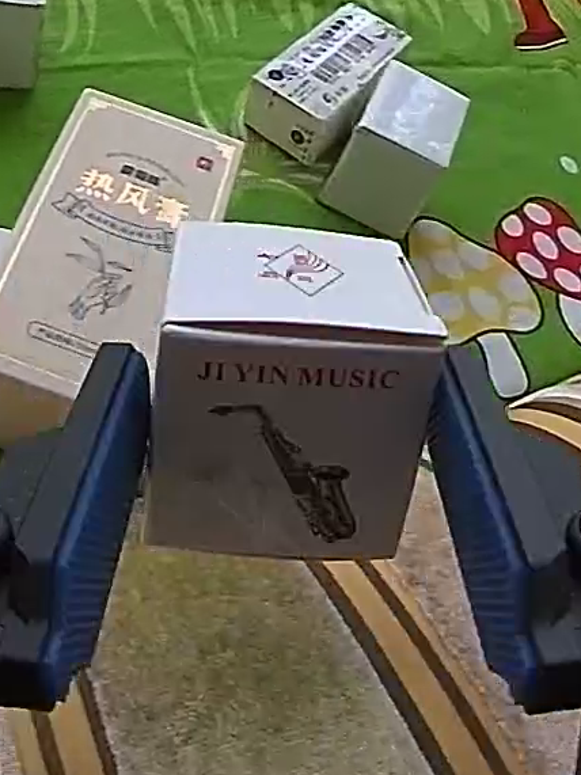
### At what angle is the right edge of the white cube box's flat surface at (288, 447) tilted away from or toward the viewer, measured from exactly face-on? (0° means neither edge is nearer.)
4 deg away from the viewer.

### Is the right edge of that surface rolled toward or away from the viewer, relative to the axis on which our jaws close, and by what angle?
2 deg away from the viewer.

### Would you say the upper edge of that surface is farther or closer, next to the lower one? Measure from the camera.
Closer.

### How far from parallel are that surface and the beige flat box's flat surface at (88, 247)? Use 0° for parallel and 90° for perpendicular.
56 deg.

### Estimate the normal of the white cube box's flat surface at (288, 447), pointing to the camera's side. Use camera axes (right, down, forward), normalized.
[0.06, 0.50, -0.86]

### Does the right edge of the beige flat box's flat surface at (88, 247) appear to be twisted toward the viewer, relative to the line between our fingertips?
No.

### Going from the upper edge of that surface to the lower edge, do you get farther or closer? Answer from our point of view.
Closer.

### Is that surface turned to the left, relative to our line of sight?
No.

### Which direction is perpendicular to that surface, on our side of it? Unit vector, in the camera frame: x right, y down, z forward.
[0.31, -0.41, -0.86]

